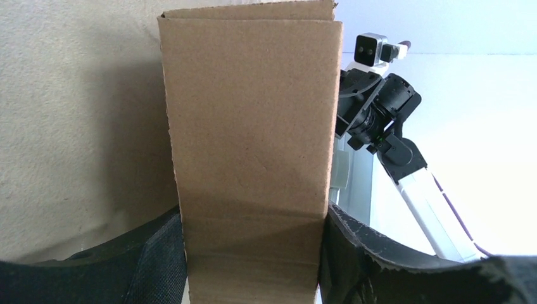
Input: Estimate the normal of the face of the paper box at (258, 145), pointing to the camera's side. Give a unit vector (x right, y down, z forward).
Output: (-0.05, 0.32, -0.95)
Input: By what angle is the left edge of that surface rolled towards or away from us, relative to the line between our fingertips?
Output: Away by 3 degrees
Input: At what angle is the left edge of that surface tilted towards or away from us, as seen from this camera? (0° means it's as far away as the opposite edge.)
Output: Away by 5 degrees
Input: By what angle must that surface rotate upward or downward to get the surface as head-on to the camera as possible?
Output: Turn it up by 17 degrees
